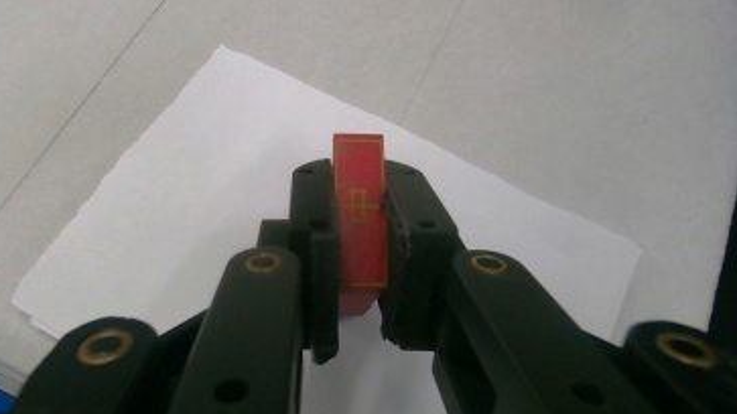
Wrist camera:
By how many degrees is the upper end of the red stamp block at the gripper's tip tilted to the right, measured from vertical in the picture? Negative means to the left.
-3
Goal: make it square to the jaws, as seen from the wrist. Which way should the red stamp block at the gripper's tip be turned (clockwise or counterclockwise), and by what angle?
Turn it CW by 3°.
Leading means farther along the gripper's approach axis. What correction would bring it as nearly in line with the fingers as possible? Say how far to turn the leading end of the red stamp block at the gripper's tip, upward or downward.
Turn it down by 62°.
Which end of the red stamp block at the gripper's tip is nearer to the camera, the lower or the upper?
Lower.
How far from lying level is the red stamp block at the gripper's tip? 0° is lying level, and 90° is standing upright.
6°.
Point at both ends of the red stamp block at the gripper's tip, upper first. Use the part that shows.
x=356, y=132 and x=366, y=315
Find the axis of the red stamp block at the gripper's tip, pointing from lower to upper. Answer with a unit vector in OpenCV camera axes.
(-0.06, -0.97, 0.25)
